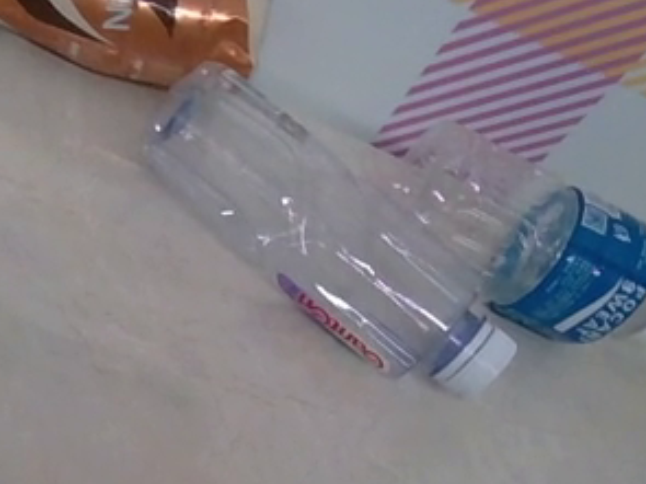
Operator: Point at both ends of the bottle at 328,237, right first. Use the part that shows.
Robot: 487,385 and 170,92
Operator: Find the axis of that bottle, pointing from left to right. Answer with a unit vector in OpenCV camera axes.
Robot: [0.73, 0.68, -0.04]
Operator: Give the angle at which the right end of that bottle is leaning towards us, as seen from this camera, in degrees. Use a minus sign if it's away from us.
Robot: 2
